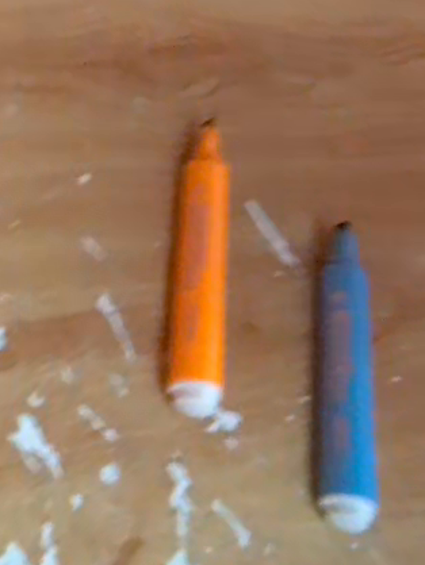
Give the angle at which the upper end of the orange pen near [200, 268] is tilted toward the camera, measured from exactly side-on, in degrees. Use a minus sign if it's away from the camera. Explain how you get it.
Ends: upper [207, 123]; lower [193, 418]
Axis, lower to upper (right, down, forward): (0.06, -0.81, 0.58)
Result: -37
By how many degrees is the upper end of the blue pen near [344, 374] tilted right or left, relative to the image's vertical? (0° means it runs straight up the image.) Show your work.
Ends: upper [341, 224]; lower [348, 533]
Result: Left by 1°.
